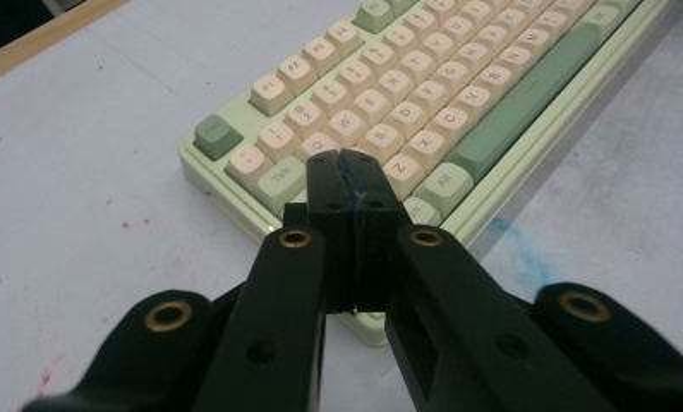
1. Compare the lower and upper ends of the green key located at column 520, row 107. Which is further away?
Upper
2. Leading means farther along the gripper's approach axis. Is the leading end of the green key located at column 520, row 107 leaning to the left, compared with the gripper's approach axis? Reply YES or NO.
NO
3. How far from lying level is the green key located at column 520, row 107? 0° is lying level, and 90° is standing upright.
1 deg
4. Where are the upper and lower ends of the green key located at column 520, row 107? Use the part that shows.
column 594, row 28 and column 460, row 171
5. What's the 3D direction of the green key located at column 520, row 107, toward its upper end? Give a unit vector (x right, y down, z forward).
x=0.68, y=-0.65, z=0.32
